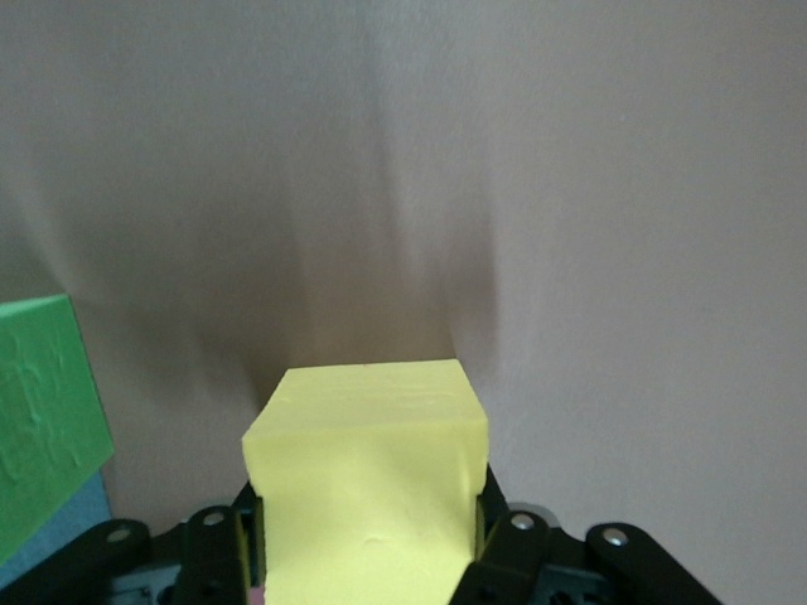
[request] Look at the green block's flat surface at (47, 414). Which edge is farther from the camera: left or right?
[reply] the right edge
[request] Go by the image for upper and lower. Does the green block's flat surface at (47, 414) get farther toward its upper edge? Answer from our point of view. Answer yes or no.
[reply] yes
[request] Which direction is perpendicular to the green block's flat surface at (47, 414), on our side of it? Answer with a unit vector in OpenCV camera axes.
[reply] (0.99, -0.14, 0.05)
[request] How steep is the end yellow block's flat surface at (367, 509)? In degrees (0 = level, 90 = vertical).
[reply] 3 deg
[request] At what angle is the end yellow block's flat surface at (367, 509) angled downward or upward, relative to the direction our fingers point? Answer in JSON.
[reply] {"direction": "down", "degrees": 5}
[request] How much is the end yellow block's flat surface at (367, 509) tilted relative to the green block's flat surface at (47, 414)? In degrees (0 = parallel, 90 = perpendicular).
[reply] 90 deg
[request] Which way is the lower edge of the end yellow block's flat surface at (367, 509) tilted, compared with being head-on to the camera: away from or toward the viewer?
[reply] away
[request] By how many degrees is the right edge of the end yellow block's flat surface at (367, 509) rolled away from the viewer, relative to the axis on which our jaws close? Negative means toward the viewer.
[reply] 4
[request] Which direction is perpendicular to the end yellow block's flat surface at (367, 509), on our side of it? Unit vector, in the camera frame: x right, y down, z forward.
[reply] (0.06, 0.15, -0.99)
